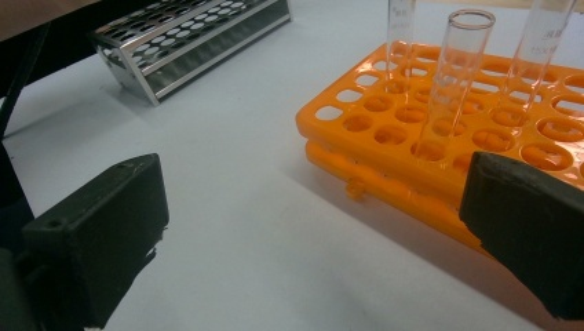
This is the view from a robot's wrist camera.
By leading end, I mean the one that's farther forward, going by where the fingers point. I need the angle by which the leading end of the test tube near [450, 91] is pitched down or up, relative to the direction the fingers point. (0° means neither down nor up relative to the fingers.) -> down by 57°
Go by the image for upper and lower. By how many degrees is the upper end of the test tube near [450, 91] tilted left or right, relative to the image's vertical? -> right by 17°
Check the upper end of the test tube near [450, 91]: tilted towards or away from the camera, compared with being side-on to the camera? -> towards the camera
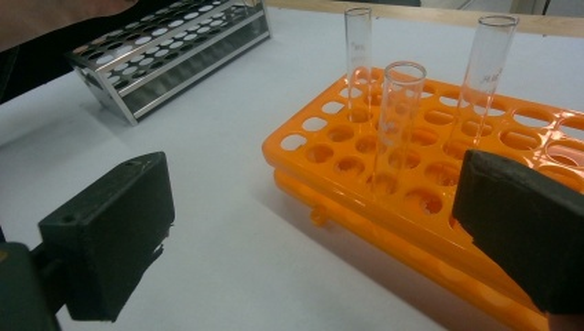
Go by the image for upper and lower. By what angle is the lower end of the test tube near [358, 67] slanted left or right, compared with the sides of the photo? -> 0°
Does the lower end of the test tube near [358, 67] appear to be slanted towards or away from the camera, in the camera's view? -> away from the camera
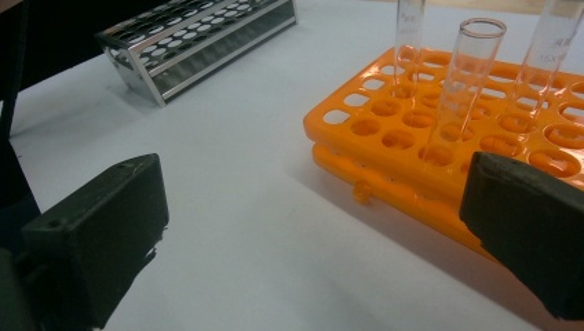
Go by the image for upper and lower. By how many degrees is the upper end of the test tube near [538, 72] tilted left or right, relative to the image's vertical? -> right by 22°
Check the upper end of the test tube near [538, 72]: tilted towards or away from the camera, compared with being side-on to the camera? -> towards the camera
